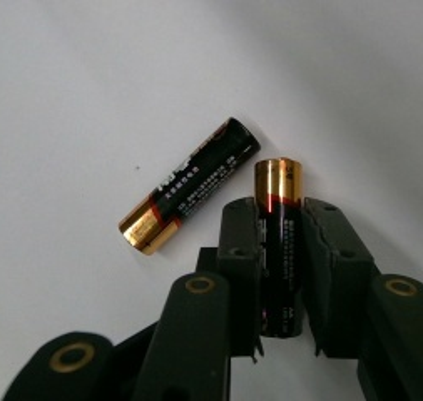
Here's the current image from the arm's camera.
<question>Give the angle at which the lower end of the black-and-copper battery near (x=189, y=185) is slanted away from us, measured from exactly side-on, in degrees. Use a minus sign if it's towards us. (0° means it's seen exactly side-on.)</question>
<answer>4</answer>
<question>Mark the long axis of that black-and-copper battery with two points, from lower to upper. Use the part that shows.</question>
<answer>(x=131, y=244) and (x=244, y=127)</answer>
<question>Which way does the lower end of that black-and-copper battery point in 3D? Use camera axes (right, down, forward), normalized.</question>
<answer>x=-0.69, y=0.72, z=0.05</answer>
